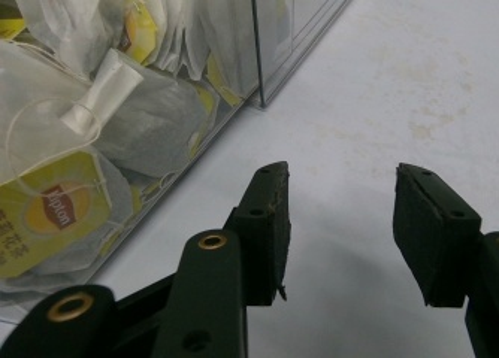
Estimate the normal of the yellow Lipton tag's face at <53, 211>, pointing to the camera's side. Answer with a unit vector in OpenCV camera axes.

x=0.81, y=0.38, z=-0.45

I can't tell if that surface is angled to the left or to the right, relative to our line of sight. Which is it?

To the right

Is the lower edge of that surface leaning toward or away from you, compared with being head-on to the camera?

Away from me

